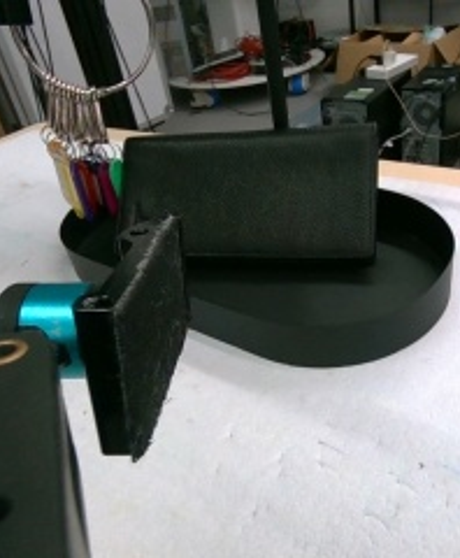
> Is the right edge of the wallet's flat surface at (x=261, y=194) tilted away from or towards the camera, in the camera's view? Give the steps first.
Normal (right, down, forward): x=-0.36, y=-0.10, z=-0.93
Result: Towards
